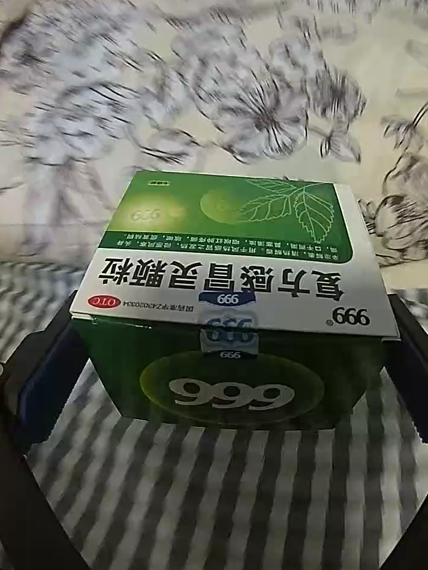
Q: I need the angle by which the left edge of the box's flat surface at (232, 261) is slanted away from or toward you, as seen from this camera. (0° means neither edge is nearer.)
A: 3° toward
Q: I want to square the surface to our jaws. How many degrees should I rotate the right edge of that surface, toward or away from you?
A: Turn it 3° toward me
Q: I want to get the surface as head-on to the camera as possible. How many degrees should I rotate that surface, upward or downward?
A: Turn it 42° down
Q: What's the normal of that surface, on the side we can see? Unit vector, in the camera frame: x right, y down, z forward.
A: [0.01, -0.61, -0.79]
